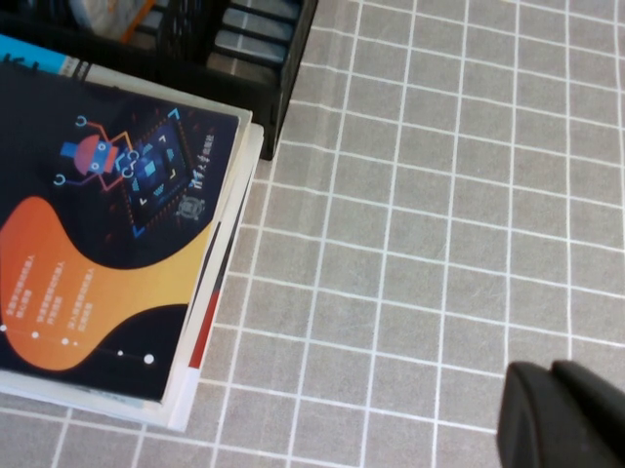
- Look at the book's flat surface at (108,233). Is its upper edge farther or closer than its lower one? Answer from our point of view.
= Farther
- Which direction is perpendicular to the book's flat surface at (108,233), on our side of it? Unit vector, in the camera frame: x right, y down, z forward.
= (0.12, -0.34, -0.93)
